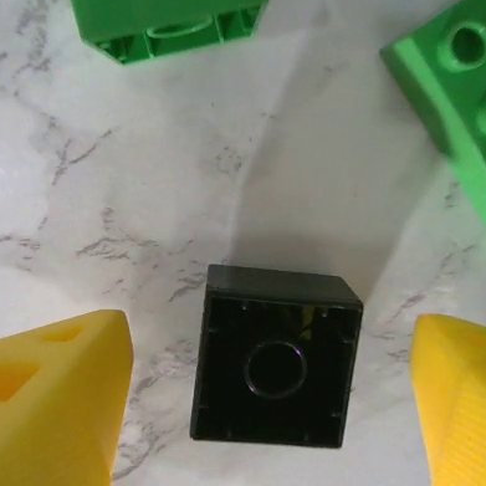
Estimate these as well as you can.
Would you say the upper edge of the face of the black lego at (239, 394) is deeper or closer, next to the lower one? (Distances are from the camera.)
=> closer
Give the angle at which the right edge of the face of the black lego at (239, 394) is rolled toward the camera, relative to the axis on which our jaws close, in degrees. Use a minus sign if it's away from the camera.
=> -9
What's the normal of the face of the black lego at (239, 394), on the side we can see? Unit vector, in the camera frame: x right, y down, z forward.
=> x=0.09, y=0.21, z=-0.97
